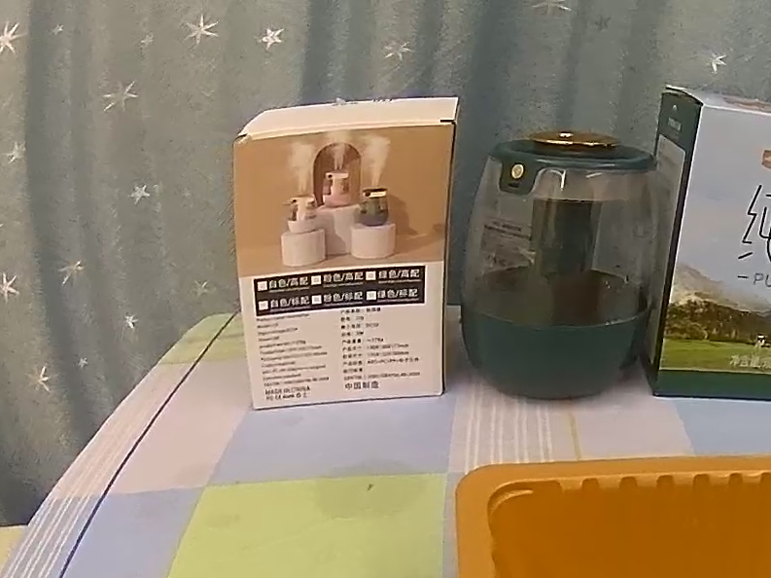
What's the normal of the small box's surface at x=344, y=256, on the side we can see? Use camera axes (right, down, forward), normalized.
(-0.10, 0.32, -0.94)
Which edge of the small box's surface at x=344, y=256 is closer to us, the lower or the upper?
upper
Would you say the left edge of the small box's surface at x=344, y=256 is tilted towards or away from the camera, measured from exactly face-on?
away
